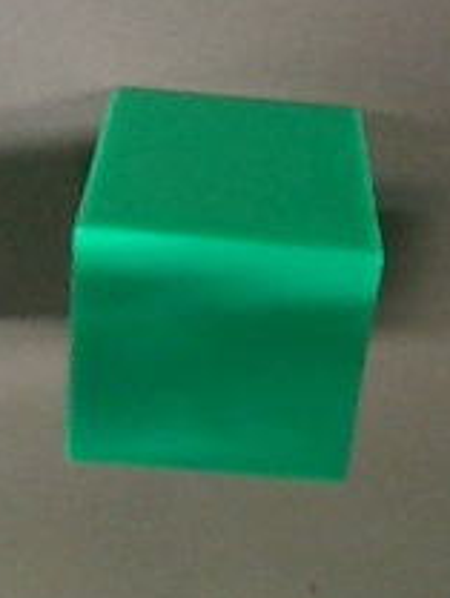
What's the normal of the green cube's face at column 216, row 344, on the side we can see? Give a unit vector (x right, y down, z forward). [-0.05, 0.54, -0.84]
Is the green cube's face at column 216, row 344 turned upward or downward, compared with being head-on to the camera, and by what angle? 35° down
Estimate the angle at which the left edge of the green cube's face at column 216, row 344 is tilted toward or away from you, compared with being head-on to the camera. 4° away
